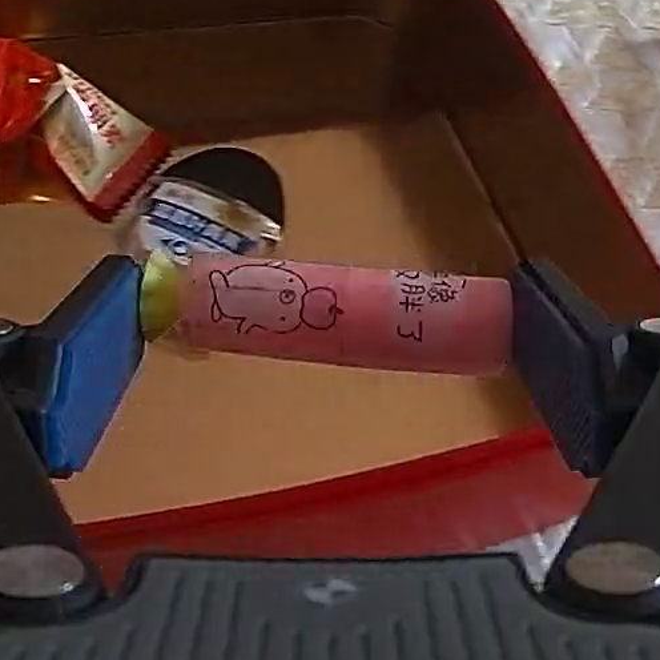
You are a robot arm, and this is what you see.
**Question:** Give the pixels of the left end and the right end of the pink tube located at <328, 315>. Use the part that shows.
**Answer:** <143, 297> and <513, 326>

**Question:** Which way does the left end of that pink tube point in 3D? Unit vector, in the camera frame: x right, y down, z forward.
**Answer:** (-0.99, -0.08, 0.07)

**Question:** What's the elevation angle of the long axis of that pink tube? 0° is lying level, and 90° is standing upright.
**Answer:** 9 degrees

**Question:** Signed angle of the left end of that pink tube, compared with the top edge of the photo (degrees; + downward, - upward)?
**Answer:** -4

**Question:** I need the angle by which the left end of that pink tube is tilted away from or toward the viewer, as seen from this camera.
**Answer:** 4 degrees away

